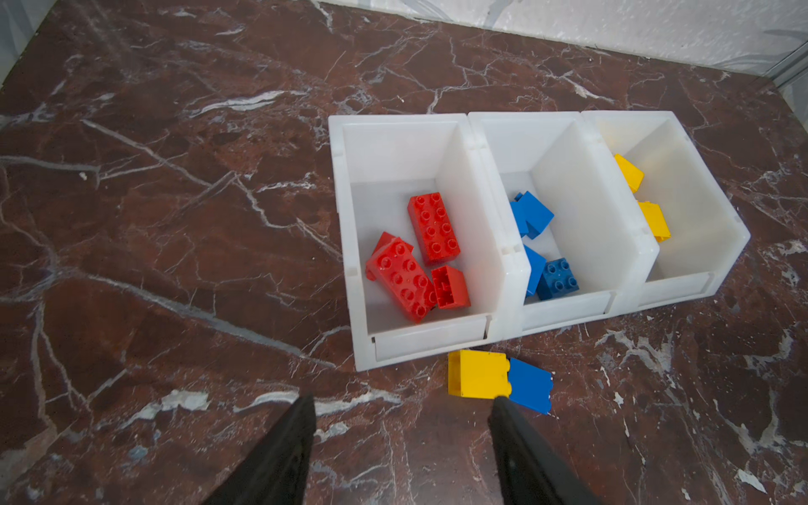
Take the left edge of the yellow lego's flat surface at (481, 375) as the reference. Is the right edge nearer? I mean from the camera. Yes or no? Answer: No
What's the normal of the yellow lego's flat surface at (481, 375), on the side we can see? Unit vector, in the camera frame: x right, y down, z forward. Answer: [0.17, -0.38, -0.91]
